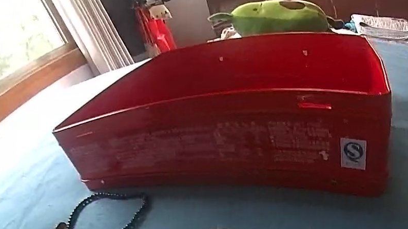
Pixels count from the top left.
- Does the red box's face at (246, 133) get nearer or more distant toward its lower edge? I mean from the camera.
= more distant
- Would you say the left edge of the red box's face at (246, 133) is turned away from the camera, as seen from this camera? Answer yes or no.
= yes
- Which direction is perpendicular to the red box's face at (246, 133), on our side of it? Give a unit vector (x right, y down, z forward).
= (-0.35, 0.41, -0.84)
